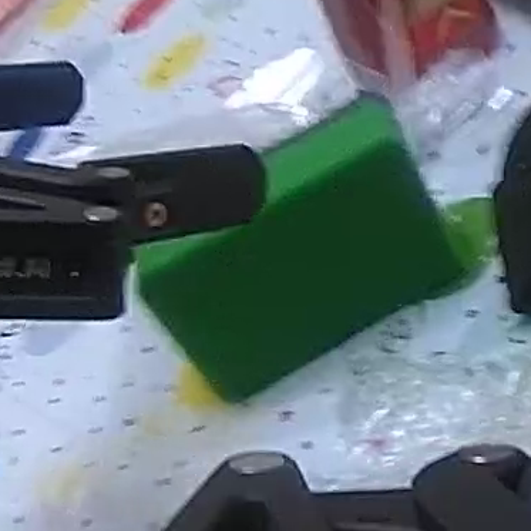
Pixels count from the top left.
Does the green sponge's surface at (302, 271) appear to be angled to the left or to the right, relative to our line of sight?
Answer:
Right
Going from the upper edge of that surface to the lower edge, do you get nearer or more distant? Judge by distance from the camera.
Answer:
More distant
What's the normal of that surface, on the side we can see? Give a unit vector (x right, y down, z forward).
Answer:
[0.13, 0.60, -0.79]
